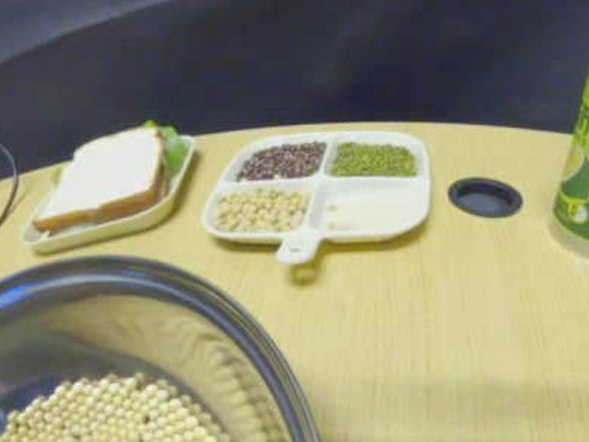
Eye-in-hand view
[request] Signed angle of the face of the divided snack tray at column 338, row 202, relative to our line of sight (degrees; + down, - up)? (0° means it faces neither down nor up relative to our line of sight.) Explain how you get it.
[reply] Normal (right, down, forward): [-0.13, -0.79, -0.60]
Result: -55
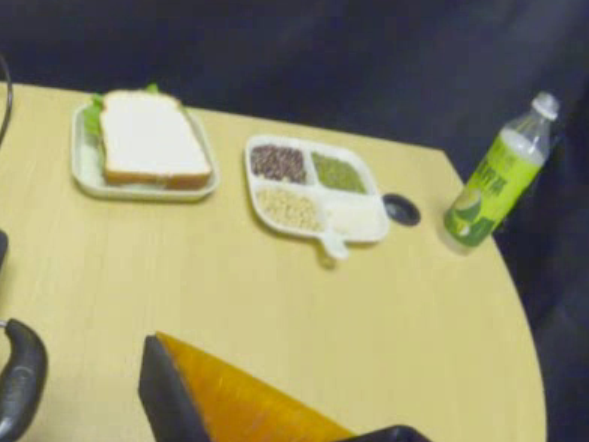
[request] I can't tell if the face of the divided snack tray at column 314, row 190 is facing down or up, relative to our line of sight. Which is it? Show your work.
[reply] Normal (right, down, forward): [0.37, -0.65, -0.66]
Result: up
